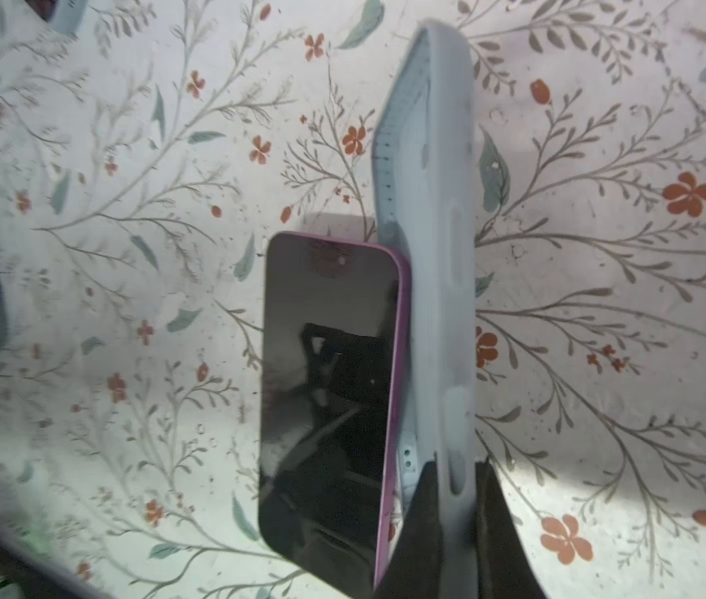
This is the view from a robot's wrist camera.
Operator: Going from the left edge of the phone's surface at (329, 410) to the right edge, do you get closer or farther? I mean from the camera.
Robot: closer
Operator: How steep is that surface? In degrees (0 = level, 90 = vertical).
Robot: 2 degrees
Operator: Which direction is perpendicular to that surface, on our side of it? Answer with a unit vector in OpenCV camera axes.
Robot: [-0.60, 0.07, -0.79]
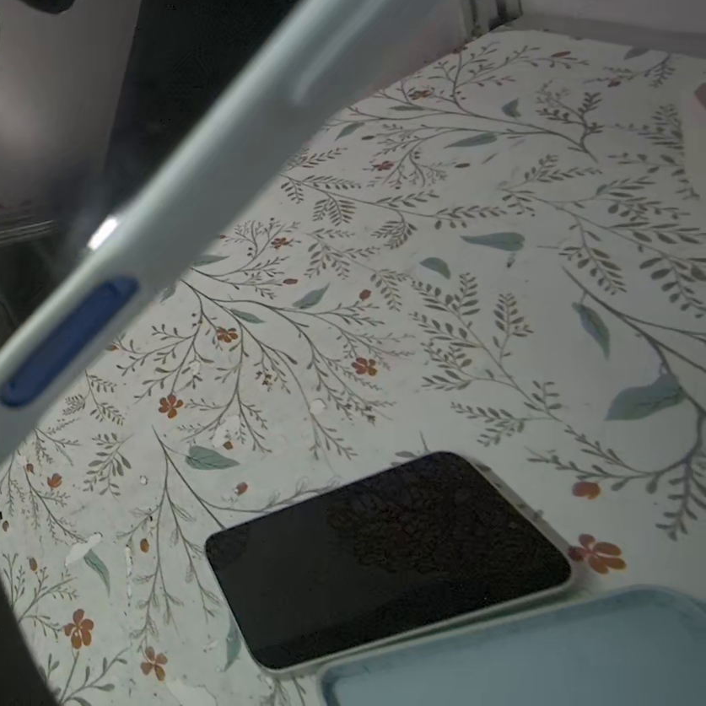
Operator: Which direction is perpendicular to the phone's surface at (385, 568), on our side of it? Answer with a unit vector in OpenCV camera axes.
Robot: [-0.15, -0.66, -0.74]
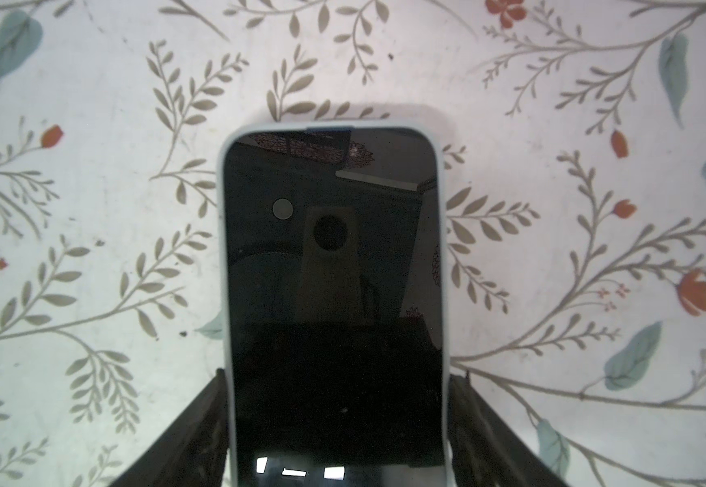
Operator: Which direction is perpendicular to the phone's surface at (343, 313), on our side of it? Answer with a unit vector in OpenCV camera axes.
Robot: [0.07, 0.05, -1.00]
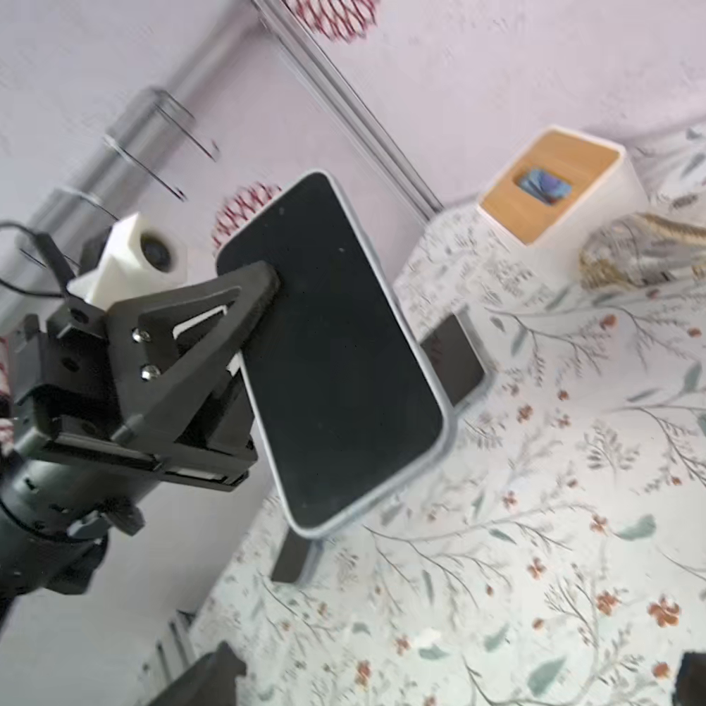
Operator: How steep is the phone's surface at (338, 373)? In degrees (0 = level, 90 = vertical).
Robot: 27 degrees
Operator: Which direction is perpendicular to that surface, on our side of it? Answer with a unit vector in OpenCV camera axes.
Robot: [-0.55, -0.36, -0.75]
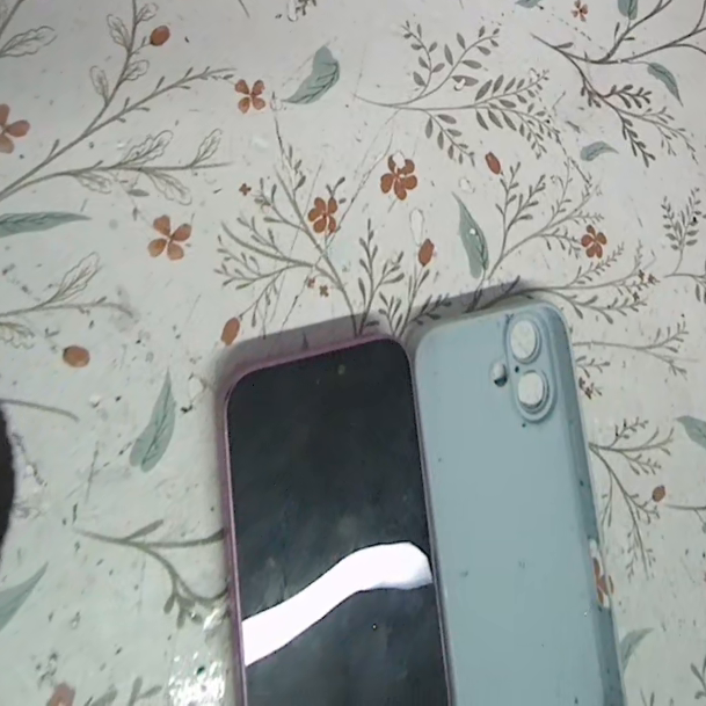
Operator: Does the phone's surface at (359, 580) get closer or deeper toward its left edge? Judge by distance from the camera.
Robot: closer
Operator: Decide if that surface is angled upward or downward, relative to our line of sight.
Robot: downward
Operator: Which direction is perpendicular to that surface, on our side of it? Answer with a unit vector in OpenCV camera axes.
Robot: [0.44, 0.16, -0.88]
